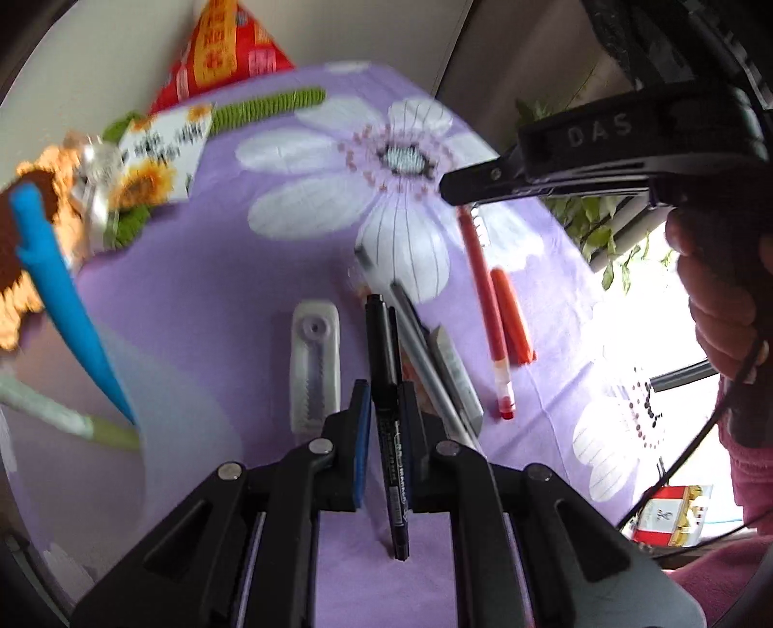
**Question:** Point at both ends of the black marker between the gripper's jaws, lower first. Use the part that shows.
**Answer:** (402, 560) and (377, 294)

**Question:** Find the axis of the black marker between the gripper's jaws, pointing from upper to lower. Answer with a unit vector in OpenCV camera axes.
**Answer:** x=0.09, y=0.99, z=-0.09

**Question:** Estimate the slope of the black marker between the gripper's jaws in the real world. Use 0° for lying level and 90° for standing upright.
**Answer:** 15 deg

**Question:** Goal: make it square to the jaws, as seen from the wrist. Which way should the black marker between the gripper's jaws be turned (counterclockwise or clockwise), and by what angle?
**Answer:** turn it 6 deg CW

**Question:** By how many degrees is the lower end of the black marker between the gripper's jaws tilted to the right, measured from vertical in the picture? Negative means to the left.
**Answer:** 5

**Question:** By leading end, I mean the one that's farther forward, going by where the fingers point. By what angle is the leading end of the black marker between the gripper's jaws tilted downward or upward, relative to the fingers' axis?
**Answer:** 70 deg up

